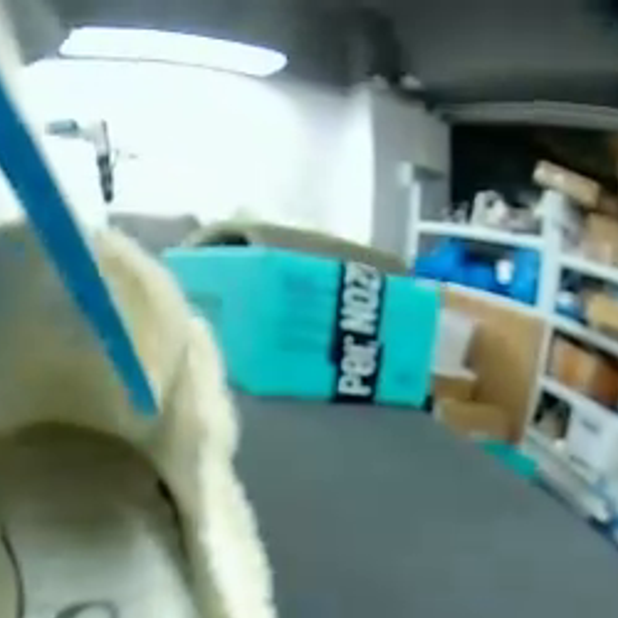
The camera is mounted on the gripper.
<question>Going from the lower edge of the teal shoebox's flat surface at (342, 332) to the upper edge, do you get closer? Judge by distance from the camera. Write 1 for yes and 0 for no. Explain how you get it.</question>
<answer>Normal (right, down, forward): x=0.52, y=0.12, z=-0.85
Result: 1</answer>
